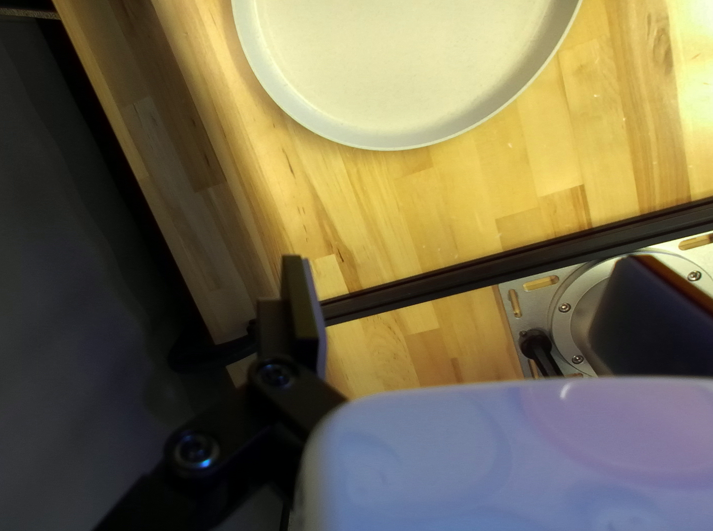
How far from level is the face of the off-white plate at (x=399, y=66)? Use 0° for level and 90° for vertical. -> 1°
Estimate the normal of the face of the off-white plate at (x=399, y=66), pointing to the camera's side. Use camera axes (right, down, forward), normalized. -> (0.00, 0.38, -0.92)
